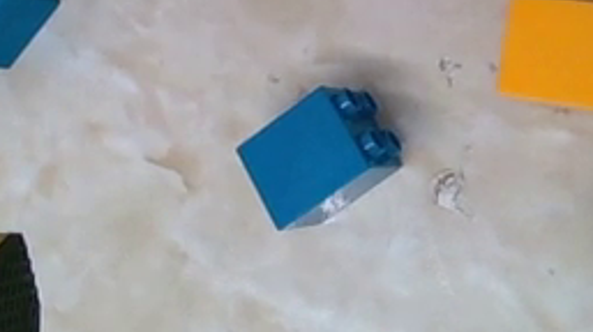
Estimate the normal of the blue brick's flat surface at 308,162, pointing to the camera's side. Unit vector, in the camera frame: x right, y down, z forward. x=-0.44, y=0.02, z=-0.90
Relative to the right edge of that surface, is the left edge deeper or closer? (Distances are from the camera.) deeper
